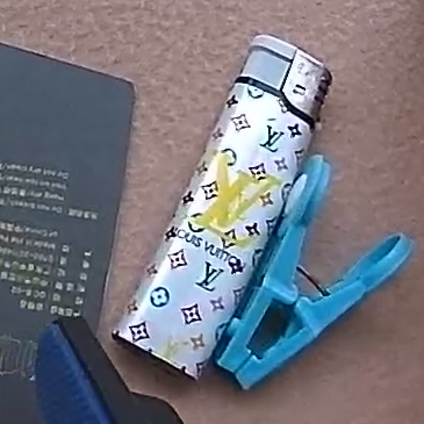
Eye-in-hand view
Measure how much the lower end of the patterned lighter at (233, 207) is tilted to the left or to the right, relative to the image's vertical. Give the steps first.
Ends: lower (153, 360); upper (299, 49)
Result: 25° left.
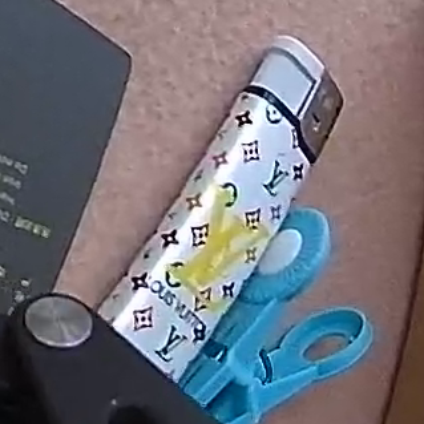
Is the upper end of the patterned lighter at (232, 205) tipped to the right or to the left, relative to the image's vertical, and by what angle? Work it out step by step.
Ends: upper (315, 50); lower (134, 351)
Result: 31° right.
